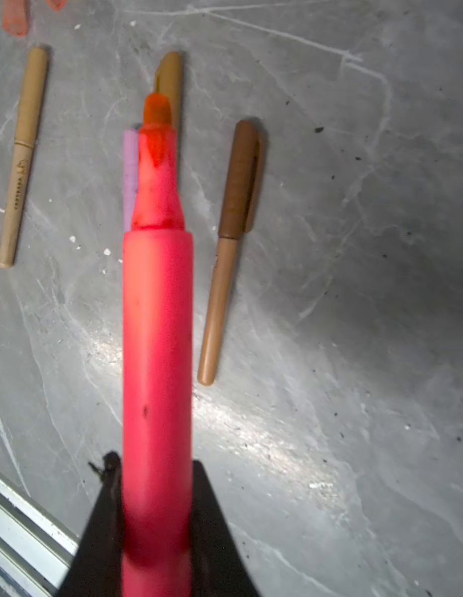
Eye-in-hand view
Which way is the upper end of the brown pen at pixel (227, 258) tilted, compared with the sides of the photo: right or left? Right
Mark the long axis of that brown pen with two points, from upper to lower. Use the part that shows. (253, 120) and (203, 384)
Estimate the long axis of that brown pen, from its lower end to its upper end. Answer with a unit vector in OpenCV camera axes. x=0.20, y=-0.97, z=-0.12
